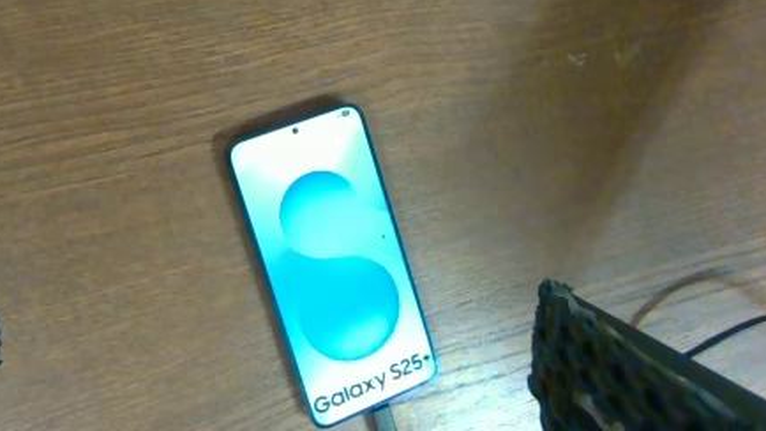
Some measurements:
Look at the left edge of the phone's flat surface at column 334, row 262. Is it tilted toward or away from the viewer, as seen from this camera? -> Toward.
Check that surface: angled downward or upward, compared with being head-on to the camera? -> Down.
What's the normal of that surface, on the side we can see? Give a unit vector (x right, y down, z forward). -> [0.39, 0.16, -0.91]
